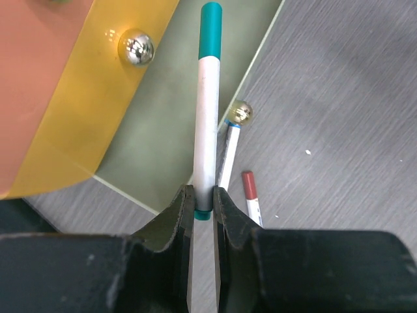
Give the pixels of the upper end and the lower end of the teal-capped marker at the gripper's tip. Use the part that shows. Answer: x=210, y=2 and x=204, y=220
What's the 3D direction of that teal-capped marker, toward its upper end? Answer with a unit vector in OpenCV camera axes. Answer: x=0.03, y=-1.00, z=-0.06
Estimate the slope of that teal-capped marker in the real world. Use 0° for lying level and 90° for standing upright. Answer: 1 degree.
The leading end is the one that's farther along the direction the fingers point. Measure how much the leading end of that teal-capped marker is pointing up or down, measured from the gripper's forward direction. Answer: 43 degrees up.
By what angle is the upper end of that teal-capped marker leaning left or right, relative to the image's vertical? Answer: 1 degree right.
